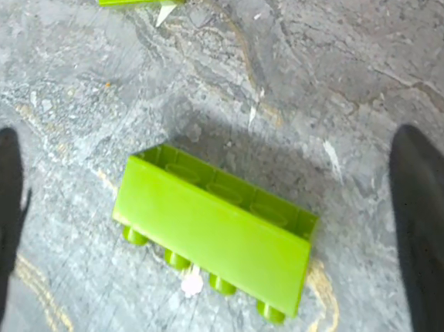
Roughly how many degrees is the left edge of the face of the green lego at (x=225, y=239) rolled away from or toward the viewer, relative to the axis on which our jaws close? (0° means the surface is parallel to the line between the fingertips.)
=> 18° away
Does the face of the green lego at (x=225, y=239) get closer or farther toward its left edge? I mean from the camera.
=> farther
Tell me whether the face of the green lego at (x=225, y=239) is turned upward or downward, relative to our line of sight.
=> down
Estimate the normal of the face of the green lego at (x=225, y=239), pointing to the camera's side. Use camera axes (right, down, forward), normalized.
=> (-0.27, 0.15, -0.95)
